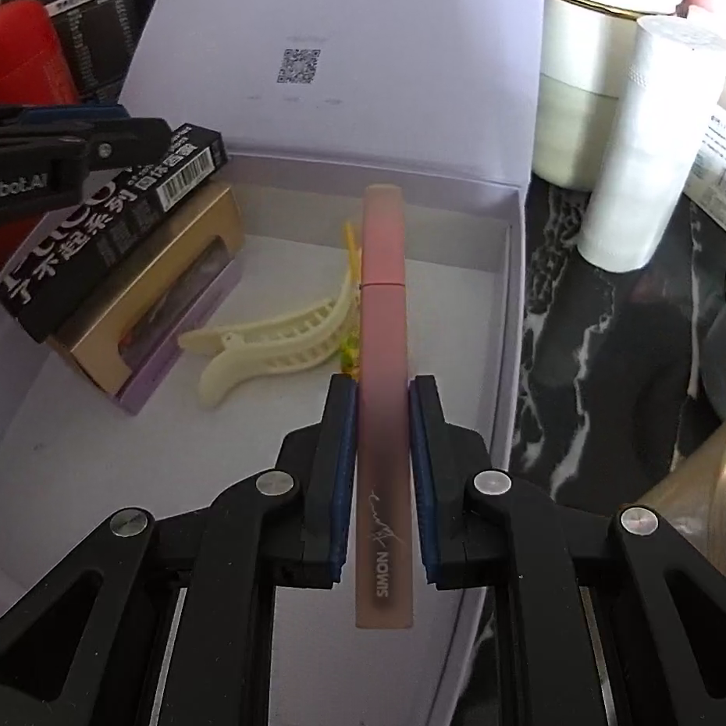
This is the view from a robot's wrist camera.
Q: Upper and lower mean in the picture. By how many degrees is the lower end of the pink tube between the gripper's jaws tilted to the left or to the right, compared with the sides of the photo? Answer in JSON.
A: {"direction": "right", "degrees": 1}
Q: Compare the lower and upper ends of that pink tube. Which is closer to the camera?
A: Lower.
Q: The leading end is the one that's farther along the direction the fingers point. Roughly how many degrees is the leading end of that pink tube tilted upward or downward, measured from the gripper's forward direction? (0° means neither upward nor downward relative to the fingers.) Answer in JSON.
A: {"direction": "up", "degrees": 40}
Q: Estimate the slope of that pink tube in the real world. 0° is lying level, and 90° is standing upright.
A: 5 deg.
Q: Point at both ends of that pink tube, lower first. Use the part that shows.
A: (386,629) and (380,185)
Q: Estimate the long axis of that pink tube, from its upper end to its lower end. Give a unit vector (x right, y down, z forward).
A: (-0.01, 0.92, -0.40)
